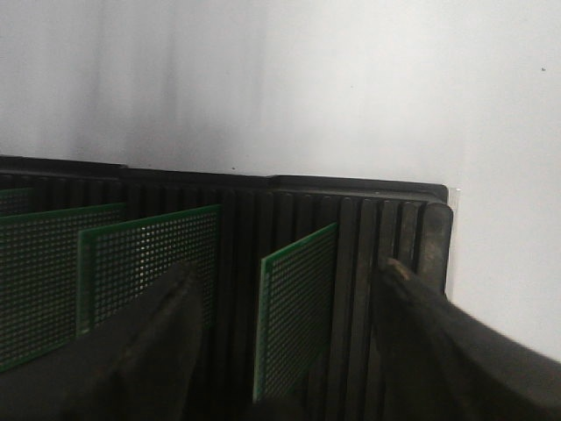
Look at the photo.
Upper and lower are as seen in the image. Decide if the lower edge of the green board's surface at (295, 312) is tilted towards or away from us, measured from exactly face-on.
Away from us
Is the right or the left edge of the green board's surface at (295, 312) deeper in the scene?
The right edge
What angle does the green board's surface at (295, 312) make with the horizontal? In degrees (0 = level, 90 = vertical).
71 degrees
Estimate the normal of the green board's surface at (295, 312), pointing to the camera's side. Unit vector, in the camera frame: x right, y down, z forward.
x=0.91, y=0.15, z=-0.40
